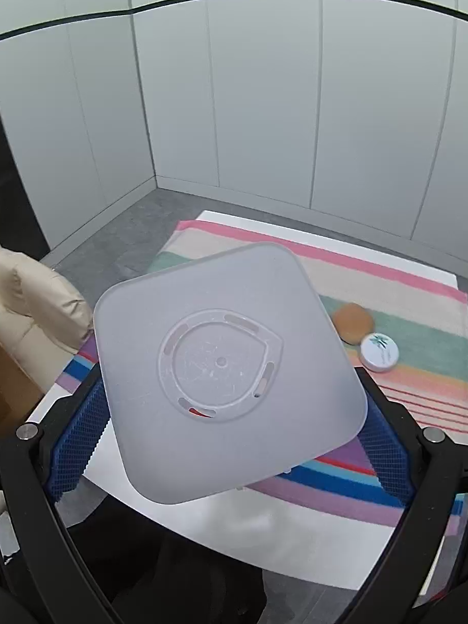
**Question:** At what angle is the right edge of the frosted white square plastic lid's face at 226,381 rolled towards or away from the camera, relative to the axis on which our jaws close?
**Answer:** 2 degrees towards

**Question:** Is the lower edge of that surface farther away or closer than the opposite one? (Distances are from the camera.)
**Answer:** closer

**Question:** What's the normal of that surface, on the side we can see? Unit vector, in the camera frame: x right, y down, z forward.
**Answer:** (-0.01, -0.36, -0.93)

